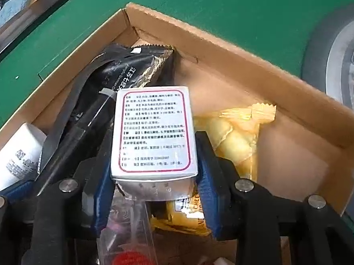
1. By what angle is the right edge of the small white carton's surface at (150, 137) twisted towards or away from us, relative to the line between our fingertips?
4 degrees towards
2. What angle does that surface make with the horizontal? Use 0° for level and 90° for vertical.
15 degrees
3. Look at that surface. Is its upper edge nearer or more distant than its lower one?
More distant
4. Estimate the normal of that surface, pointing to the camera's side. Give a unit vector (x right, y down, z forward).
(0.00, -0.51, -0.86)
